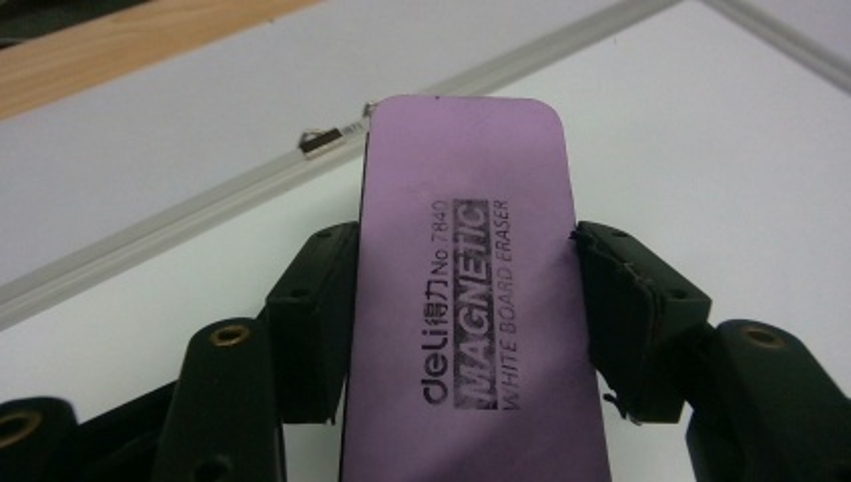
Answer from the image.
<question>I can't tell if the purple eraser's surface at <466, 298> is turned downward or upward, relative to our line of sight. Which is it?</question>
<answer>Upward</answer>
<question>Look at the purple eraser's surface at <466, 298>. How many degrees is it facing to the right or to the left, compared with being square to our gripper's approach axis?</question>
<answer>To the right by 3°</answer>
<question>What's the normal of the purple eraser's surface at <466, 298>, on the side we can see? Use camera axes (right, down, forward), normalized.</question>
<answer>(0.04, -0.41, -0.91)</answer>
